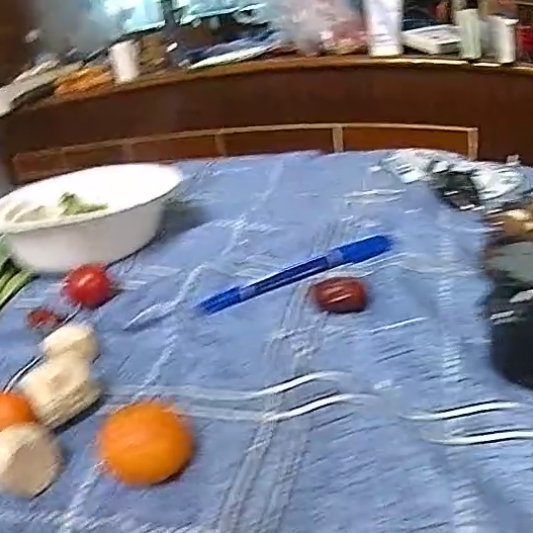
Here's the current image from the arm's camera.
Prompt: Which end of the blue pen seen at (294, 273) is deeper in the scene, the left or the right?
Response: The right end

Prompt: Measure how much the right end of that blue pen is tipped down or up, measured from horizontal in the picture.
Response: 21° up

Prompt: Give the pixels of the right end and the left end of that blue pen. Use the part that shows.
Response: (391, 239) and (200, 312)

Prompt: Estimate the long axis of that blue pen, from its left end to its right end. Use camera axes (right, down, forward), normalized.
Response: [0.85, -0.33, 0.41]

